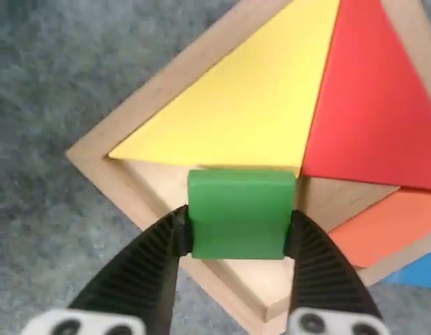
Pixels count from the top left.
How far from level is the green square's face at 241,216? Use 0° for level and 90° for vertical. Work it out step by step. Normal (right, down, forward): (-0.03, 0.44, -0.90)
Up: (-0.05, 0.38, -0.92)
Result: 4 degrees
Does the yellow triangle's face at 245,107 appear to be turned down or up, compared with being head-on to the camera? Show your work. Normal (right, down, forward): (-0.06, 0.35, -0.93)
Result: Down
